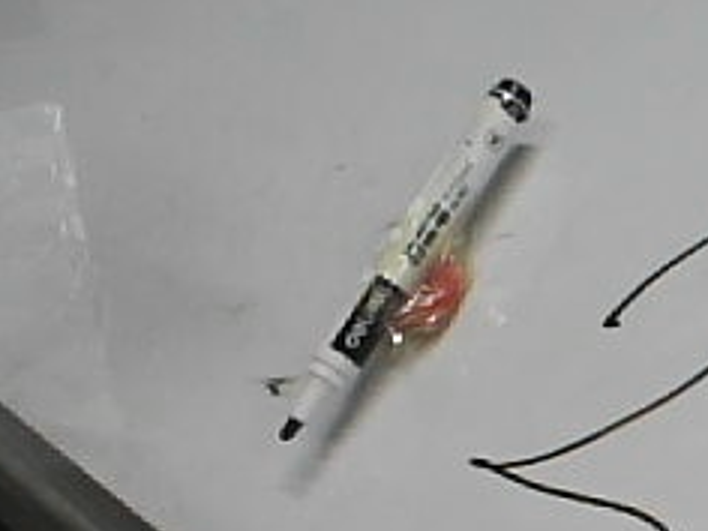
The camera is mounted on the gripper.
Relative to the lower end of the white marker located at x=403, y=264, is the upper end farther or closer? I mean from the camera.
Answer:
Farther.
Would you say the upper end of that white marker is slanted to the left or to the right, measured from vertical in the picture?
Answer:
To the right.
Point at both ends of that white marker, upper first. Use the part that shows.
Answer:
x=522, y=85 and x=285, y=440
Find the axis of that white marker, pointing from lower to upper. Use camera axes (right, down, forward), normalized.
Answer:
[0.55, -0.81, 0.21]
